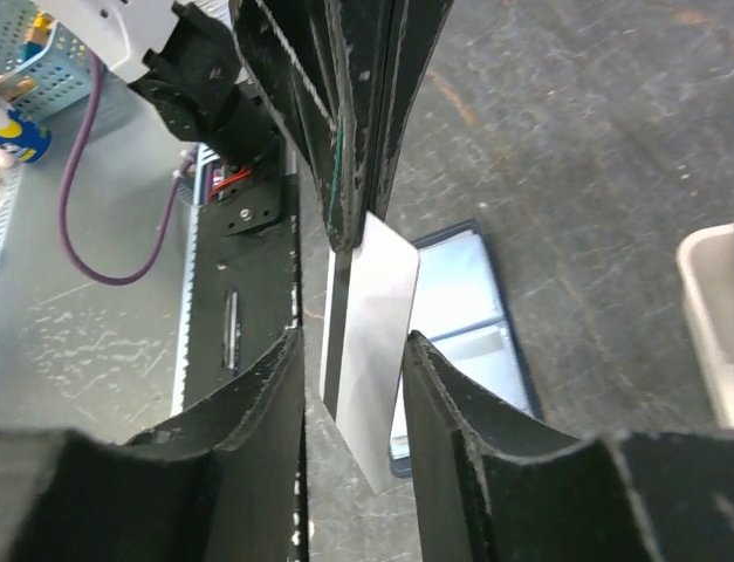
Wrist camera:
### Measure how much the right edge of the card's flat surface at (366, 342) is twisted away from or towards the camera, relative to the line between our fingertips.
Towards the camera by 63°

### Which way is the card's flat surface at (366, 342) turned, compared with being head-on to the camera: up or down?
Down

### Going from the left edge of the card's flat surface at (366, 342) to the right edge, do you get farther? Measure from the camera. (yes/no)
No

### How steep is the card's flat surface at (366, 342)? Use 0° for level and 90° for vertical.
46°

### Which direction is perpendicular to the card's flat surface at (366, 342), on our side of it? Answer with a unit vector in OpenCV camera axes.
[-0.89, 0.11, -0.45]

